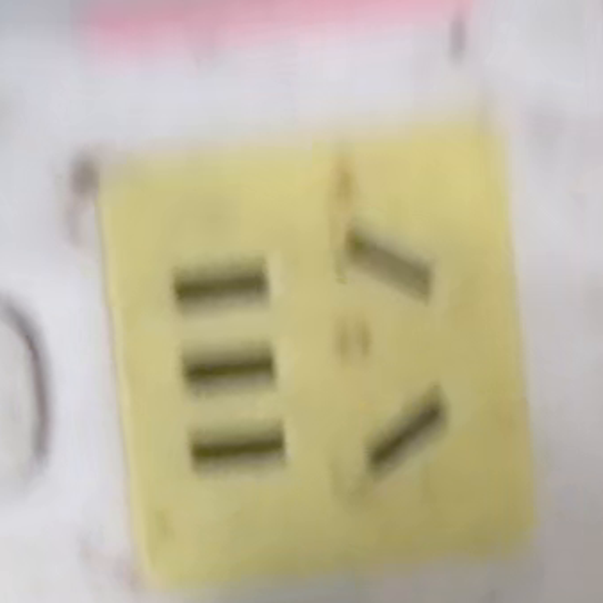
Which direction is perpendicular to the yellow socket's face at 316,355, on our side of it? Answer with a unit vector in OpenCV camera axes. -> x=-0.02, y=-0.22, z=-0.98
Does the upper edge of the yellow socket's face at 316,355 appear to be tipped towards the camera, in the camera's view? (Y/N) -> N
